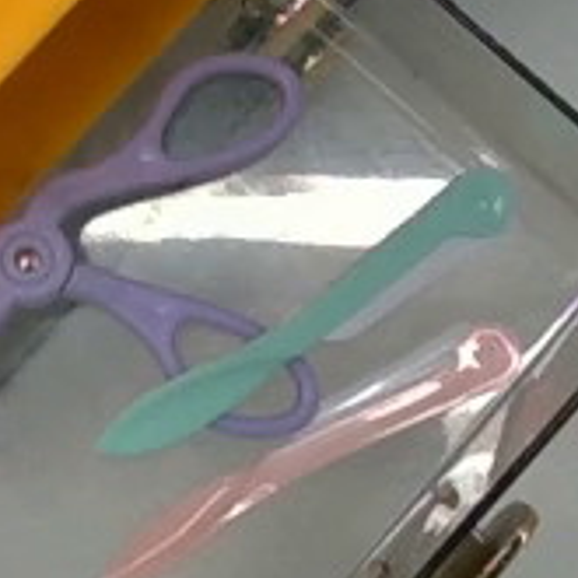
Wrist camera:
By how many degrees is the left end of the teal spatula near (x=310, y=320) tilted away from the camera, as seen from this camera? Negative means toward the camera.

-7

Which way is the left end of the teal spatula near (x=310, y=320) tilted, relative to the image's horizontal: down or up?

down

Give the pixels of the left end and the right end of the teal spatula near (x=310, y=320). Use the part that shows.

(x=110, y=464) and (x=507, y=177)

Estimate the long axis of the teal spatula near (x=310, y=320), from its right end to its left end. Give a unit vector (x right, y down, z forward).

[-0.81, 0.58, -0.12]

